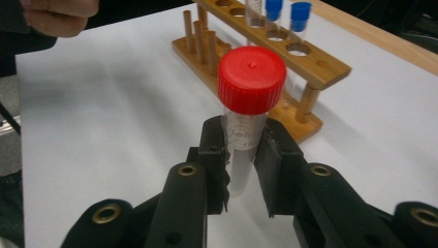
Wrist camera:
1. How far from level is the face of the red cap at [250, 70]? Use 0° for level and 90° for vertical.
8°
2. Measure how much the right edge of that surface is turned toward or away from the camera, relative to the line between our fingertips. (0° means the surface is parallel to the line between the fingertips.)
5° toward
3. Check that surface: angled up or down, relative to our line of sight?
up
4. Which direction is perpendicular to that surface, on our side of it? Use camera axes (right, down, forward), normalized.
(-0.07, -0.53, -0.85)
